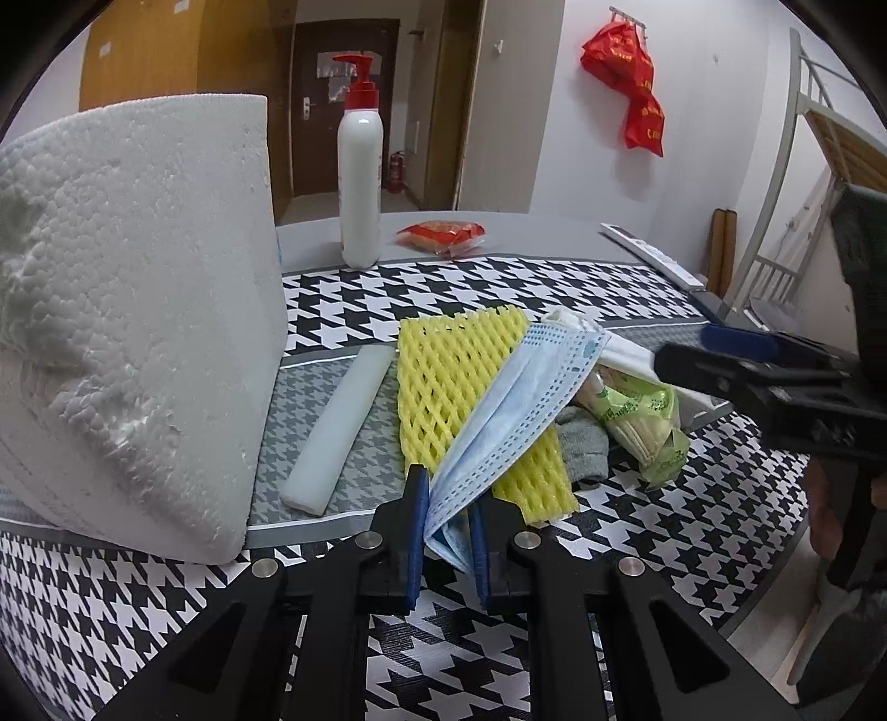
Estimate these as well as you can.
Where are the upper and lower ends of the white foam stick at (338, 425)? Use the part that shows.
(383, 342) and (298, 509)
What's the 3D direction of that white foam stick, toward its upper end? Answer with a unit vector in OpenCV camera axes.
x=0.21, y=-0.63, z=0.75
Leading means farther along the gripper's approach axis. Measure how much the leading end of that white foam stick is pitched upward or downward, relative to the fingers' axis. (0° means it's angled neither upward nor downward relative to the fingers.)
29° up
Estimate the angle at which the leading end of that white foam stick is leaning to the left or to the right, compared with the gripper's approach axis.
13° right
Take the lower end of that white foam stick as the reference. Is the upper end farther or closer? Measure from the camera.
farther
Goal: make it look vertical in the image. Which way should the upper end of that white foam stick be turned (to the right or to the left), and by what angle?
turn it 27° left
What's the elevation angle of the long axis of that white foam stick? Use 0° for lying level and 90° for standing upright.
0°
